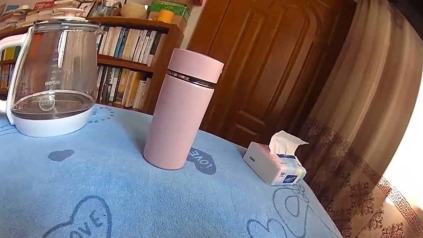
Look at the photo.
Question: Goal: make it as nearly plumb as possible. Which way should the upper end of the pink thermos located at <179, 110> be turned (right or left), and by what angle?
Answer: turn it right by 4 degrees

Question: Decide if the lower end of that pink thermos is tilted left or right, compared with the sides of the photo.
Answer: left

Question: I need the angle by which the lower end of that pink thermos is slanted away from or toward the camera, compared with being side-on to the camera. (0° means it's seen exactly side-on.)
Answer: away by 16 degrees

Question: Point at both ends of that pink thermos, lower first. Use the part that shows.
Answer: <163, 169> and <197, 52>

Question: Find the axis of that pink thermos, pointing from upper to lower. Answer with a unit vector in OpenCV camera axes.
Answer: [-0.33, 0.91, 0.25]

